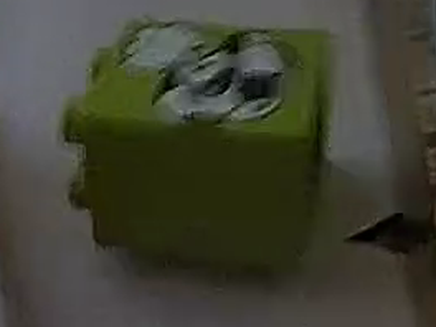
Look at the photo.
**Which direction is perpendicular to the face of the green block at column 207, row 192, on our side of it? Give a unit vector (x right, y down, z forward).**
[-0.13, 0.70, -0.70]

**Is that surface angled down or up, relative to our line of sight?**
Down

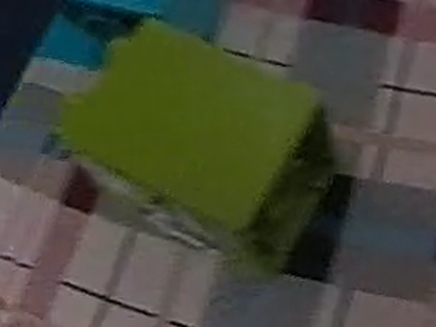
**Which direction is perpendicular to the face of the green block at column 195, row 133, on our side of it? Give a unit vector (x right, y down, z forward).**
[-0.19, -0.40, -0.90]

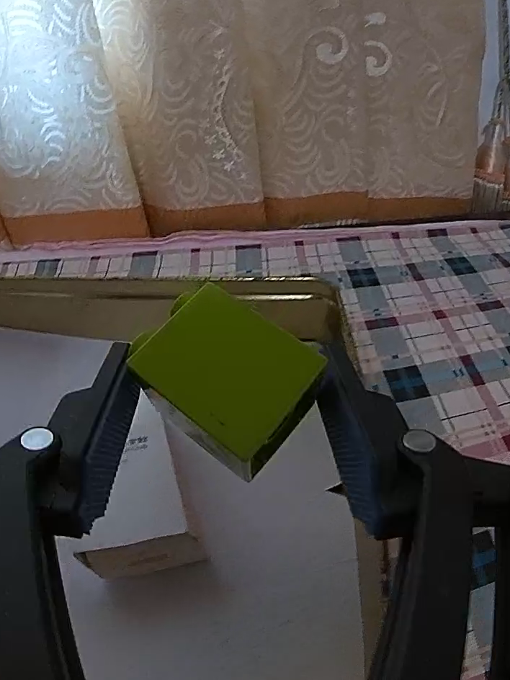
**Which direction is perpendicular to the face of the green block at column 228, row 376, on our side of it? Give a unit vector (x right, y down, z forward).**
[0.00, -0.40, -0.92]

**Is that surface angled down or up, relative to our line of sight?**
Up

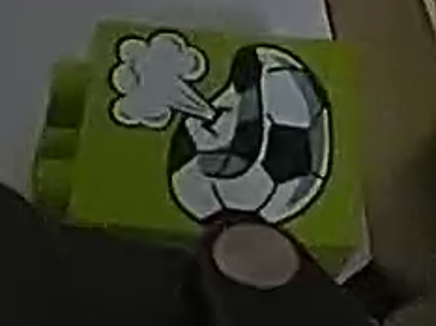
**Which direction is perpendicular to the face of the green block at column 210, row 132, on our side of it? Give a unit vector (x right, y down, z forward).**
[0.22, -0.49, -0.84]

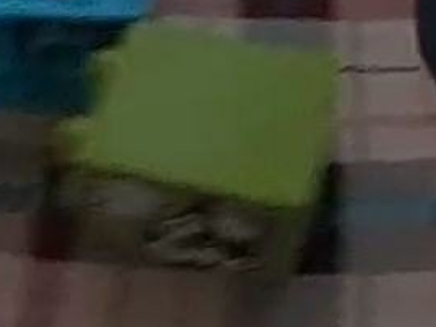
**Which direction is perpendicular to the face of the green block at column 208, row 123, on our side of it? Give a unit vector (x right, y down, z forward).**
[0.04, -0.51, -0.86]

